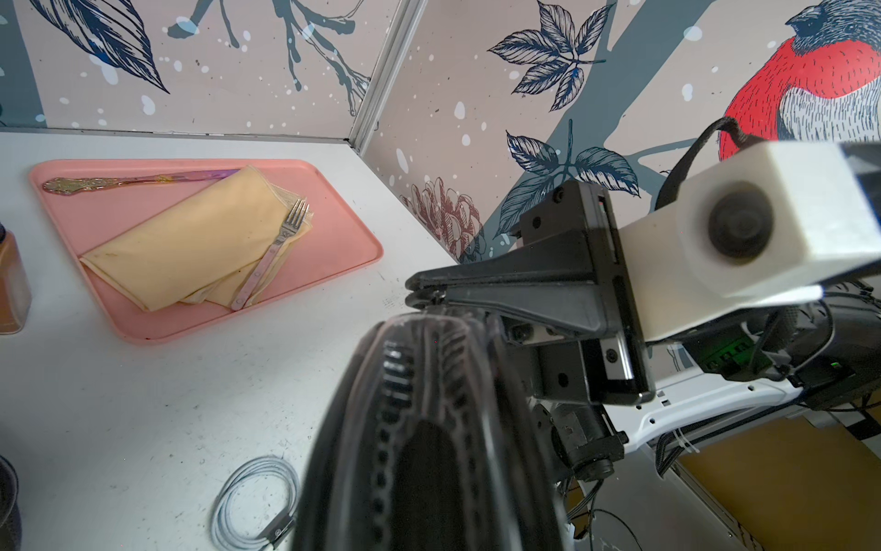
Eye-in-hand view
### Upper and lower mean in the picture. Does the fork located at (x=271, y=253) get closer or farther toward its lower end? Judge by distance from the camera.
closer

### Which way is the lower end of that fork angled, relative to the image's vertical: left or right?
left

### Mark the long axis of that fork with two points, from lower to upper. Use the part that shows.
(x=233, y=310) and (x=307, y=200)

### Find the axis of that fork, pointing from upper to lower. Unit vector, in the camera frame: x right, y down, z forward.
[-0.02, 0.66, -0.75]

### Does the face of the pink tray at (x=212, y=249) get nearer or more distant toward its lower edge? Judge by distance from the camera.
nearer

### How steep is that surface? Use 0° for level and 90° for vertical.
3°

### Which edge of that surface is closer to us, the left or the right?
left

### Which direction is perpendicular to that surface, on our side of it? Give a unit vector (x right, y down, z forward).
[0.53, -0.67, -0.53]

